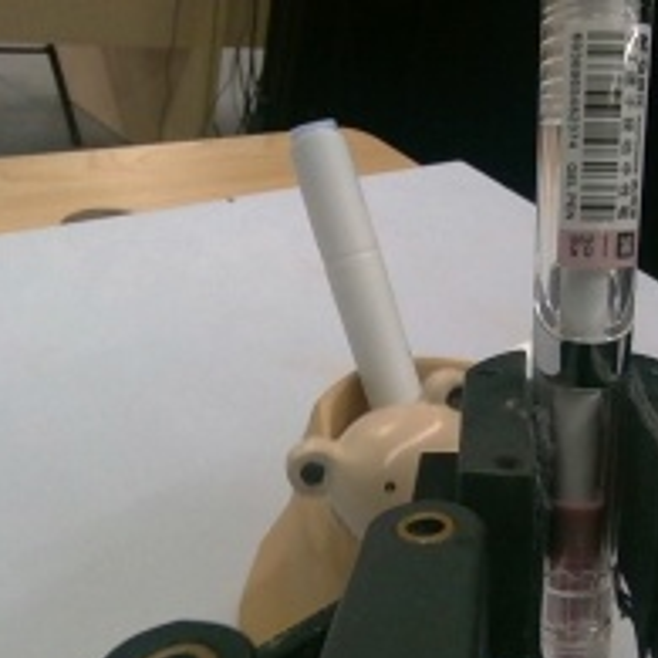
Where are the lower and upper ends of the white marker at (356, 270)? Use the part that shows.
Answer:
(396, 405) and (312, 123)
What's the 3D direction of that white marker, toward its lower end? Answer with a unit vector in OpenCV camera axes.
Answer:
(0.29, 0.96, 0.07)
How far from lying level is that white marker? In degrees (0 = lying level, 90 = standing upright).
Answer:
49°
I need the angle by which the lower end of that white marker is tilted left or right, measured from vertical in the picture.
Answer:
Right by 17°
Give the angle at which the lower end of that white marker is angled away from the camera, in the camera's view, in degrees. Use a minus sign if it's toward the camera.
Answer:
0
